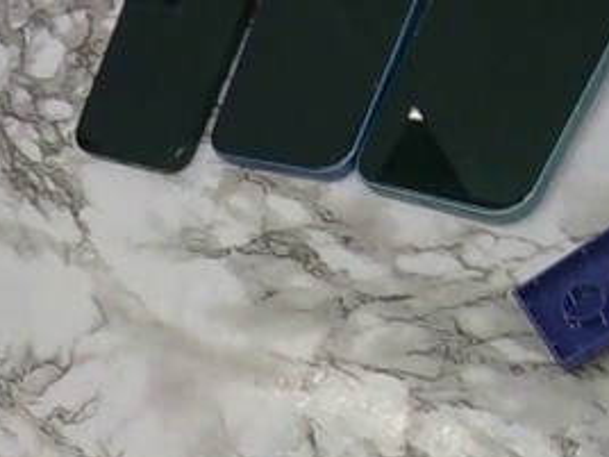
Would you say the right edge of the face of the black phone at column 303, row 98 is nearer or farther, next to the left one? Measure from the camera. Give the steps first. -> Normal (right, down, forward): (-0.44, -0.36, -0.82)
Result: Nearer.
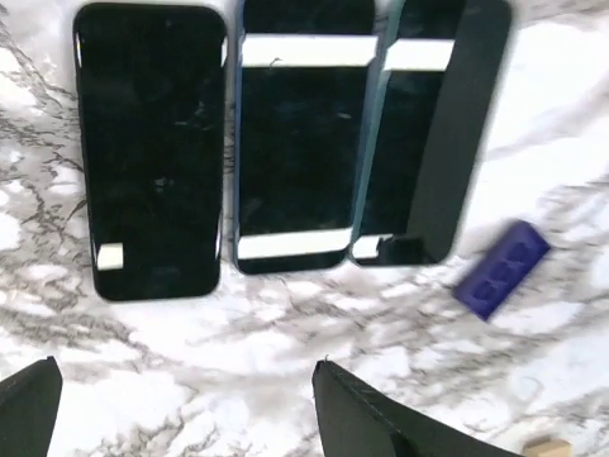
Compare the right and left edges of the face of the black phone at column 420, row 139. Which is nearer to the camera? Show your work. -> Normal (right, down, forward): (0.37, 0.29, -0.88)
Result: Left.
